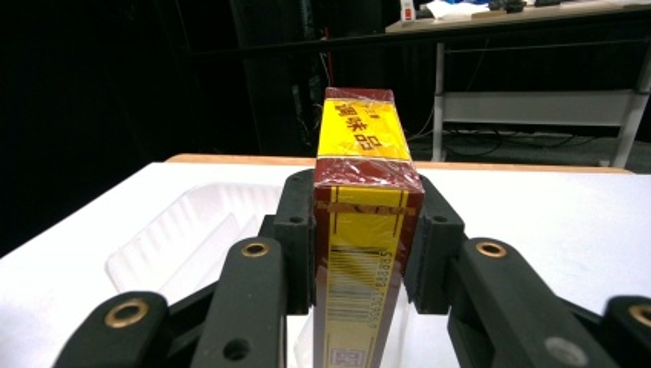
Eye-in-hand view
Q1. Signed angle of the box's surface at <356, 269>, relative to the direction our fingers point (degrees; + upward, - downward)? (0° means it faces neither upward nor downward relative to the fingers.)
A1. -13

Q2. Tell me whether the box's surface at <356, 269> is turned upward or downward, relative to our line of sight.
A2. down

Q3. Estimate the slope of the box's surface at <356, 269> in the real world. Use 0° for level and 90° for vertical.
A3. 88 deg

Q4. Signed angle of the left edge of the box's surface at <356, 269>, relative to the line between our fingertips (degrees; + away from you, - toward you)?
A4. 2

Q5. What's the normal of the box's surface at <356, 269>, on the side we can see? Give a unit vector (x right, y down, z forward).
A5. [-0.03, 0.52, -0.85]

